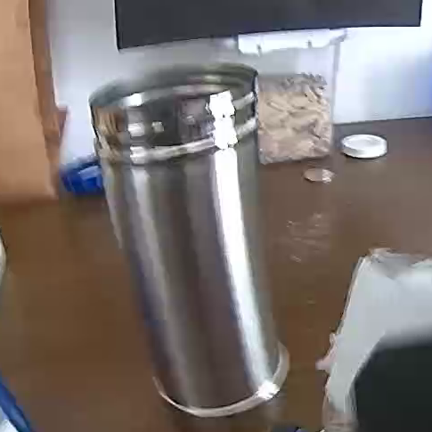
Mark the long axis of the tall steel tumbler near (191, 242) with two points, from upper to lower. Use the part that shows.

(169, 66) and (233, 415)

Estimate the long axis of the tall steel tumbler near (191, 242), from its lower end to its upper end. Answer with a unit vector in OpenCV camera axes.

[-0.15, -0.90, -0.41]

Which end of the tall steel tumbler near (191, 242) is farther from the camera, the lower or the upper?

the lower end

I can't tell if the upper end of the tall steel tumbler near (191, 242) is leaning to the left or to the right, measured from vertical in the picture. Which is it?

to the left

